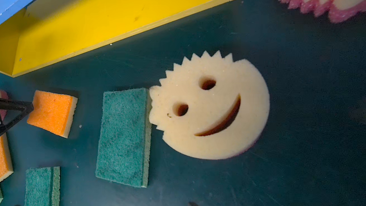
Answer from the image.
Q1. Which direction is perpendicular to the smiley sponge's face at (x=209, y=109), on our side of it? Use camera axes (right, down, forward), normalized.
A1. [-0.23, -0.26, -0.94]

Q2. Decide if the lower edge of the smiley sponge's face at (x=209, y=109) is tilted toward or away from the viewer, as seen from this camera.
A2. Toward the viewer

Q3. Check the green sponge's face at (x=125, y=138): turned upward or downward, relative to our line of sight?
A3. Upward

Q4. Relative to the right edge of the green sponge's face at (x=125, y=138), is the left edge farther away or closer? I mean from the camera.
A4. Farther away

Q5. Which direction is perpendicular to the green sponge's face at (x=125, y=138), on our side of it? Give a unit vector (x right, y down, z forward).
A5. [-0.26, -0.26, -0.93]

